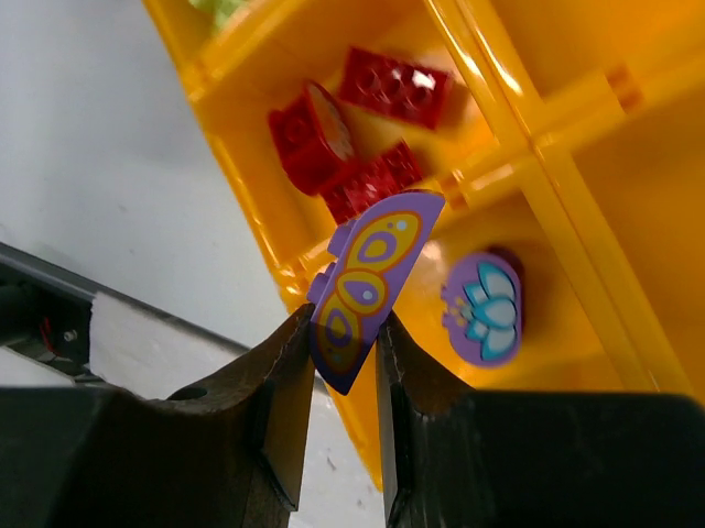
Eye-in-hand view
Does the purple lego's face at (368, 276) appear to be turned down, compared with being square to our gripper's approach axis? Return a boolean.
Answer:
False
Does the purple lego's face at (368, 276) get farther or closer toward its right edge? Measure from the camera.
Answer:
Closer
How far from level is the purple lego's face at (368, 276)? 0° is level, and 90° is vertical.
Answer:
15°
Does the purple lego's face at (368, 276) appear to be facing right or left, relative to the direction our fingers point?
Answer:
Left
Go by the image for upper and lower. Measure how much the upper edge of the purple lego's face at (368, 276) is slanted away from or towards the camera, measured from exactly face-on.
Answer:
Towards by 16°
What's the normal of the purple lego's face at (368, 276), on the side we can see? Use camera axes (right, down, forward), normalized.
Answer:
(-0.22, 0.24, -0.95)
